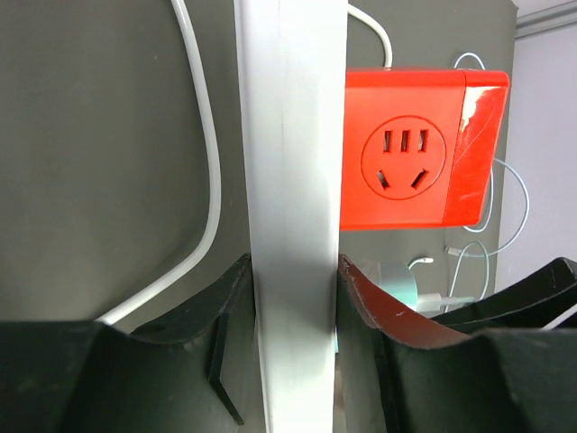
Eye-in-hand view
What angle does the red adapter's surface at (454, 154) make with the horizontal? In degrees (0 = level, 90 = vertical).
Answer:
43 degrees
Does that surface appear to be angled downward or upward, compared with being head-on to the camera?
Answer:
downward
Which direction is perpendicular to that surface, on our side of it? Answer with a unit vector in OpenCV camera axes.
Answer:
[0.01, 0.37, -0.93]
